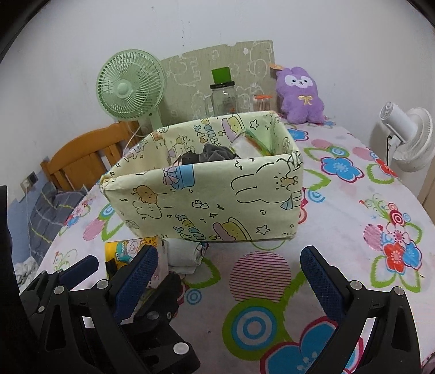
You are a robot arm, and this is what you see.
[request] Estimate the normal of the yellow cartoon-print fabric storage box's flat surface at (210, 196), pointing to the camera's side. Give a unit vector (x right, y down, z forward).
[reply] [-0.13, 0.60, -0.79]
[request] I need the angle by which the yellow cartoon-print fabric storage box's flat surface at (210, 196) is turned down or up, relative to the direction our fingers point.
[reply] 26 degrees down
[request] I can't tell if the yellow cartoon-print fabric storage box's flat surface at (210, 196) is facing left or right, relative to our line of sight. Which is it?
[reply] Left
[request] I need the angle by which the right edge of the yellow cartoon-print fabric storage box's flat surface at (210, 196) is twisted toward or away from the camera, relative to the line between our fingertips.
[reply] 5 degrees toward
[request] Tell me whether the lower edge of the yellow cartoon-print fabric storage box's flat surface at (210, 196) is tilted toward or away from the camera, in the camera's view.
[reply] Away
